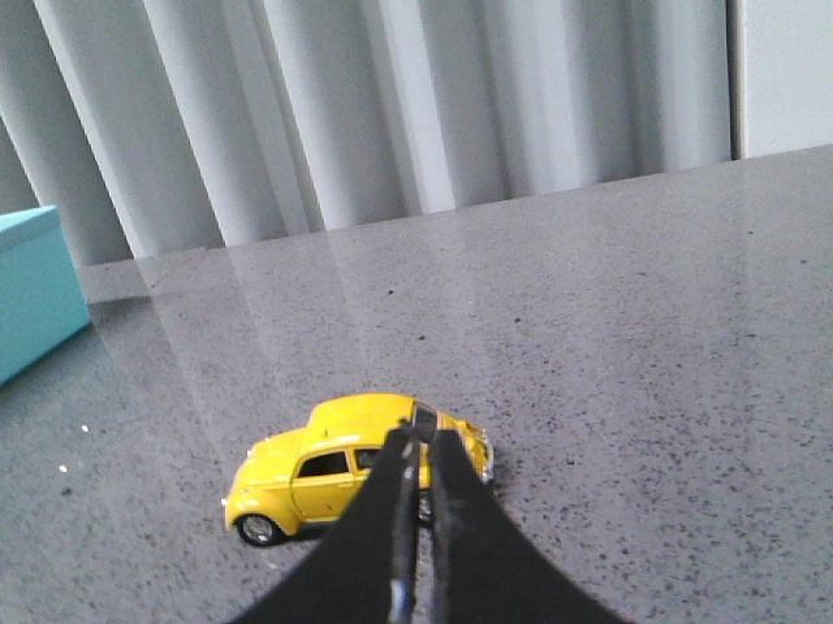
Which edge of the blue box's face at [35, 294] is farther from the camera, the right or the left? the right edge
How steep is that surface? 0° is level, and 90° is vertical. 85°
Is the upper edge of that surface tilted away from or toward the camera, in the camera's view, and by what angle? away from the camera by 2°
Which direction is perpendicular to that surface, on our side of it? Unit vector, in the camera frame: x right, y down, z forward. (0.96, -0.01, -0.27)
